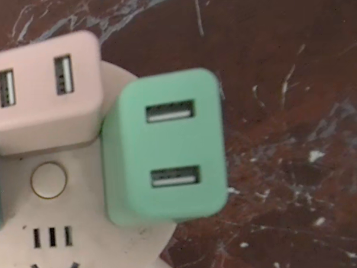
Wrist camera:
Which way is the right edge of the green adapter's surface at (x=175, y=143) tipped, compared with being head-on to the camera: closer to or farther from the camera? farther
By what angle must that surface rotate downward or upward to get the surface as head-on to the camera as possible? turn it 12 degrees down
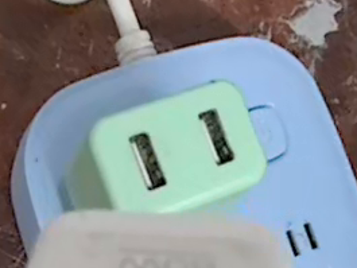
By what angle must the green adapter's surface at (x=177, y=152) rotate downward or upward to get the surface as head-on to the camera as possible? turn it 14 degrees down
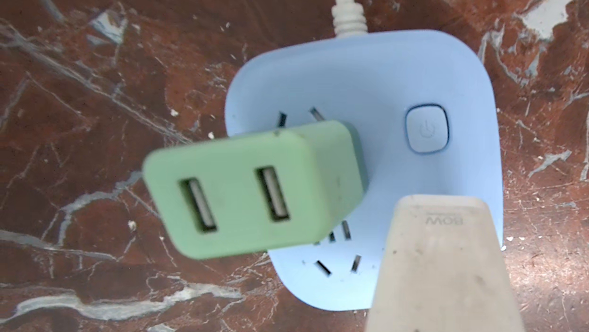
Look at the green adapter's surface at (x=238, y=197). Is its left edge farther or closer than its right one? farther
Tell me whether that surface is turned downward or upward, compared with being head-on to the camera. down
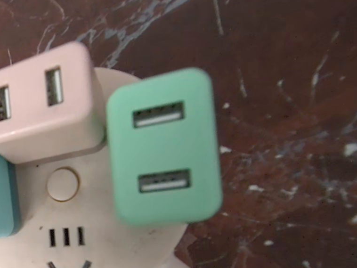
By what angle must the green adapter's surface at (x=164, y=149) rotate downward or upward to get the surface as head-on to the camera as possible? turn it 11 degrees down
